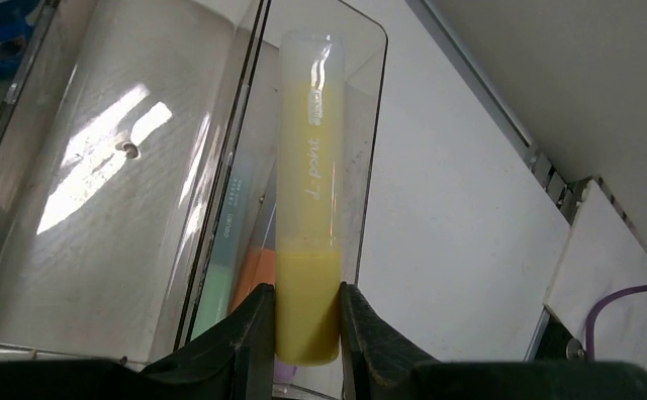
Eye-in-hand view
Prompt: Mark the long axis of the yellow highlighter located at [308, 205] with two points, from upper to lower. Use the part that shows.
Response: [313, 33] and [303, 365]

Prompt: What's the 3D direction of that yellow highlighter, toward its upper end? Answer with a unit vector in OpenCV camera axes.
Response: (0.03, -0.99, 0.15)

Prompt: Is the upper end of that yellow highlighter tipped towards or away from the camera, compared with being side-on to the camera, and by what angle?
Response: 9 deg away from the camera

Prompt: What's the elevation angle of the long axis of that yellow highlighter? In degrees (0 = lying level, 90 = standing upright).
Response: 9 deg

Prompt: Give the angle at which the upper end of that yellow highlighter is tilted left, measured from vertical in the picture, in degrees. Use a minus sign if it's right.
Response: -2

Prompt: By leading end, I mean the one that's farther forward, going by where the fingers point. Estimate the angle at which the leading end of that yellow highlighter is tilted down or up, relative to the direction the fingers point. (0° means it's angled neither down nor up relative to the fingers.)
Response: 37 deg up

